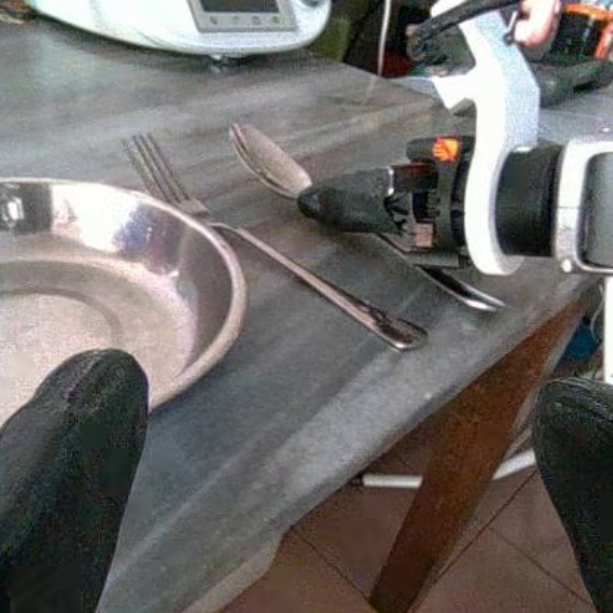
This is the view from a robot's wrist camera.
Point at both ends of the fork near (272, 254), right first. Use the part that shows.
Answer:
(419, 348) and (115, 154)
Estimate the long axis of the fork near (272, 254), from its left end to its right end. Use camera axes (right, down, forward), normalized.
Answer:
(0.71, 0.48, -0.51)
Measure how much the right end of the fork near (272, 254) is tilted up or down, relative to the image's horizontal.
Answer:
Down by 32 deg
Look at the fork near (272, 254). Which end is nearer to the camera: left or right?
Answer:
Right
